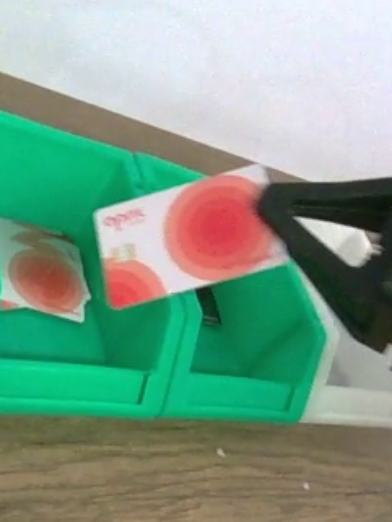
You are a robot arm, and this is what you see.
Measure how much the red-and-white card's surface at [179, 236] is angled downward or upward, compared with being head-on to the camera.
23° upward

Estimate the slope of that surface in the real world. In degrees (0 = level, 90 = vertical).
51°

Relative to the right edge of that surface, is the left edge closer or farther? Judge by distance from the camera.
Farther

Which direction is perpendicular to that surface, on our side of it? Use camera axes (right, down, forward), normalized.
[-0.18, -0.34, -0.92]

